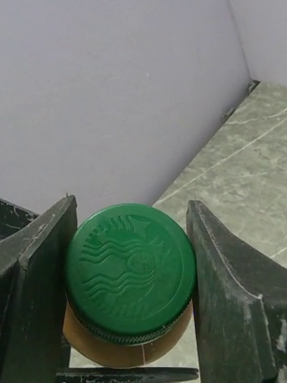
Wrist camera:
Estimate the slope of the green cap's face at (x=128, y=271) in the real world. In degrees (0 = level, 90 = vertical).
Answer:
33°
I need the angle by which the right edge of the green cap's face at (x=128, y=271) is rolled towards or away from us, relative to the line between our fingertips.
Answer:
2° away
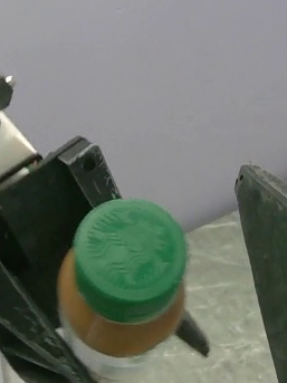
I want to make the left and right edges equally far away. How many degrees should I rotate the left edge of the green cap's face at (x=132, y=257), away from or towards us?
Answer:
turn it 4° away from us
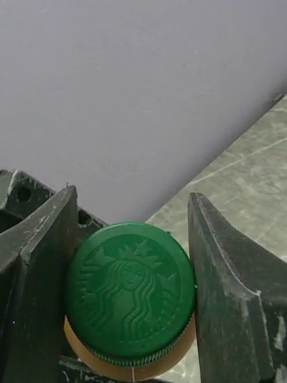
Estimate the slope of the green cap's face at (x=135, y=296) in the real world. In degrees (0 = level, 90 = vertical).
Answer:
29°
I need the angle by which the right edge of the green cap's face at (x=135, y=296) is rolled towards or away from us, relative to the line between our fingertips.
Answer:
4° towards
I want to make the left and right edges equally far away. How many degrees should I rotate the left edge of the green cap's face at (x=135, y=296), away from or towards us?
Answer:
turn it 6° towards us
